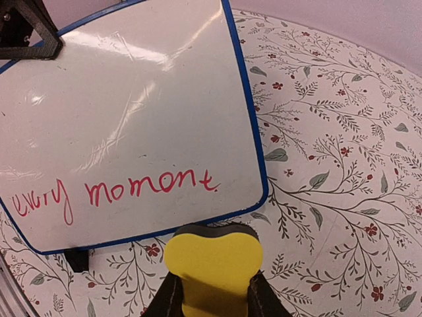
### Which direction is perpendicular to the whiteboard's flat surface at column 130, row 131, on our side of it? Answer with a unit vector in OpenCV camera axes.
x=0.11, y=0.32, z=-0.94

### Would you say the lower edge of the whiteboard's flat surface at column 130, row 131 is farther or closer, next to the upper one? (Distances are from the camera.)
Farther

